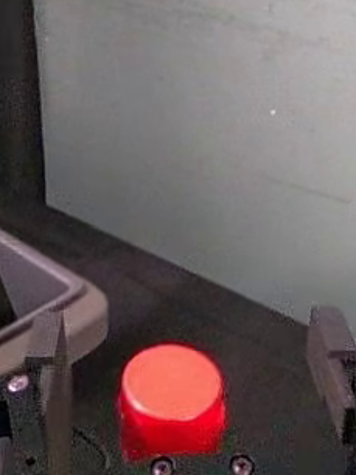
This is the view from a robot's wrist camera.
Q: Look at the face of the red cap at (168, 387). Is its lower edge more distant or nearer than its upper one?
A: Nearer.
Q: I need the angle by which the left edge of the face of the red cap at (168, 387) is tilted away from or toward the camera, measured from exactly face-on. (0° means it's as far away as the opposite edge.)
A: 4° toward.
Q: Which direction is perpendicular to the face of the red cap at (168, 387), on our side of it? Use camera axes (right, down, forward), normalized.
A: (0.06, -0.78, -0.62)
